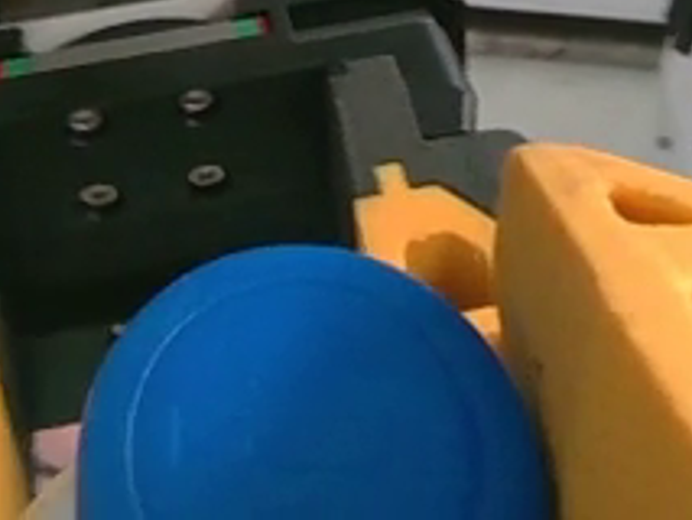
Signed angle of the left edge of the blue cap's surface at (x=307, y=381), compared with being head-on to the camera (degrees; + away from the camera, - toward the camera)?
-2
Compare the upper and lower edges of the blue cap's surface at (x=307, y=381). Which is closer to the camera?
Lower.
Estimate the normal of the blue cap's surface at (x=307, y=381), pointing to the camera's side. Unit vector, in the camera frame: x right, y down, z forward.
x=0.06, y=-0.40, z=-0.92
